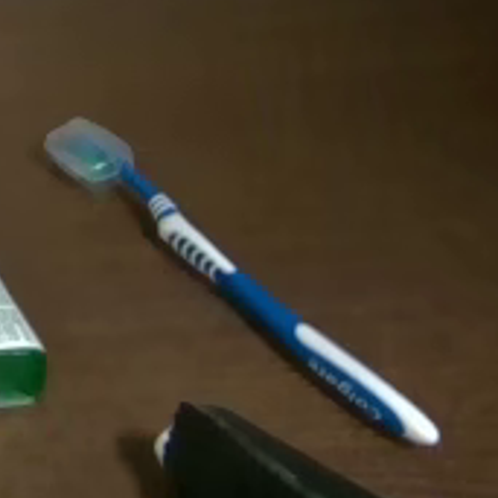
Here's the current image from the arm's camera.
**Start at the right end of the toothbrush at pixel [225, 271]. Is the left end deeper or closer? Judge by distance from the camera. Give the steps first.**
Ends: left [63, 122]; right [423, 452]
Axis, right to left (right, down, forward): (-0.58, -0.57, 0.58)
Result: Deeper.

